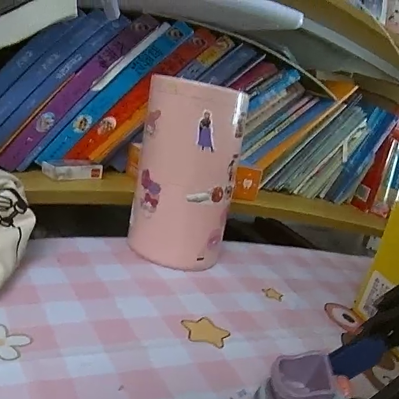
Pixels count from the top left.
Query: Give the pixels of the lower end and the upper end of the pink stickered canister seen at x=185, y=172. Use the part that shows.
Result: x=169, y=268 and x=198, y=77
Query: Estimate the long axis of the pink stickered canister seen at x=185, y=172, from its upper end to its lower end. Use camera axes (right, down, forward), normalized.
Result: x=-0.19, y=0.95, z=0.24
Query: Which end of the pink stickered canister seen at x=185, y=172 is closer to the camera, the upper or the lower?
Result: the upper end
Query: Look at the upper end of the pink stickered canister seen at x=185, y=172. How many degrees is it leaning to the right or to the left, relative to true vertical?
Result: to the left by 2°
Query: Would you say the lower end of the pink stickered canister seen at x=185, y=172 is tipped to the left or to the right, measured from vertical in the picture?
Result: to the left
